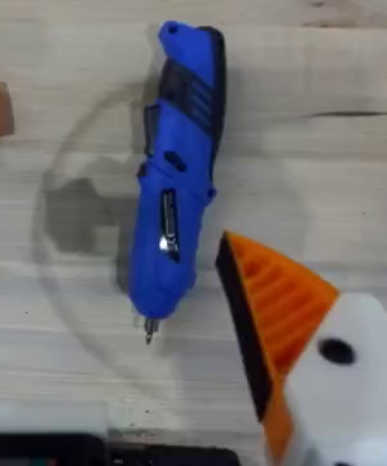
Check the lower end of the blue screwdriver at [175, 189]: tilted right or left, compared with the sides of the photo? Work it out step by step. Ends: lower [149, 344]; upper [203, 24]
Result: Left
